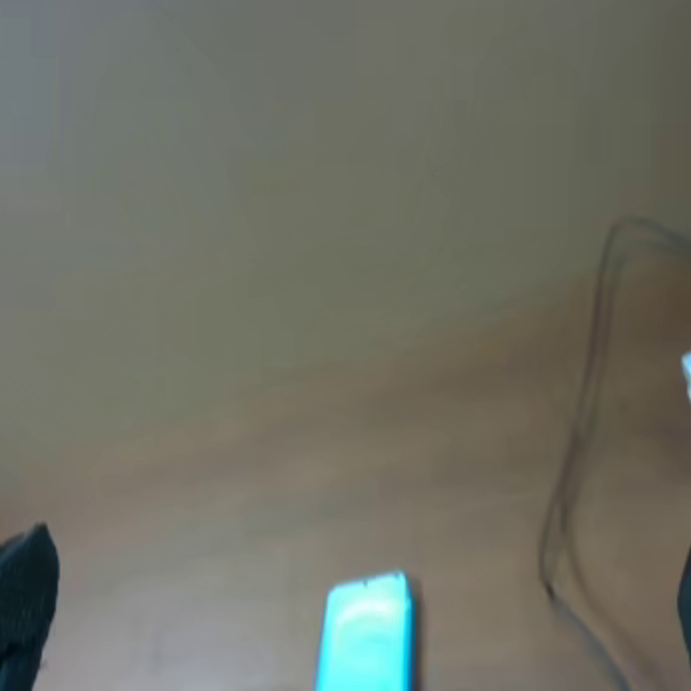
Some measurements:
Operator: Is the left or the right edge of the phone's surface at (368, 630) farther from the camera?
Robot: left
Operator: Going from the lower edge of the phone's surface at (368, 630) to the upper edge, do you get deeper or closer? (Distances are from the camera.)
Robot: deeper
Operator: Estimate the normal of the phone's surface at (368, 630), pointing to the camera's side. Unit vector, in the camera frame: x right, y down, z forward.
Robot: (-0.47, -0.74, -0.47)
